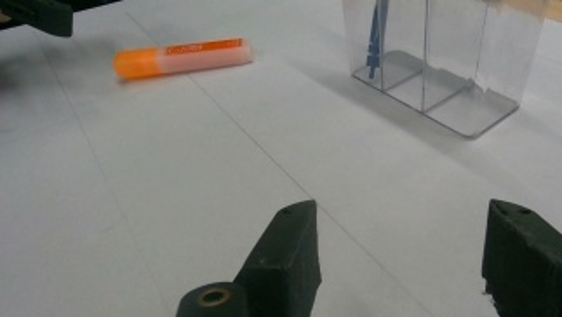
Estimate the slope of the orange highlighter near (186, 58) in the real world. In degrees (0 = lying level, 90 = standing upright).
2°.
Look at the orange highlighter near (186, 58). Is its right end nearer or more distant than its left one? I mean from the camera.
Nearer.
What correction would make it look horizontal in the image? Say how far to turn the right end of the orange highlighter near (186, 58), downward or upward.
Turn it down by 7°.
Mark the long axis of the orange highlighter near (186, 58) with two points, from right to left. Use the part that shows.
(251, 50) and (113, 66)
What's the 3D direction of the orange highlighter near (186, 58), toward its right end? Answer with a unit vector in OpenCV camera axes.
[0.98, -0.16, -0.09]
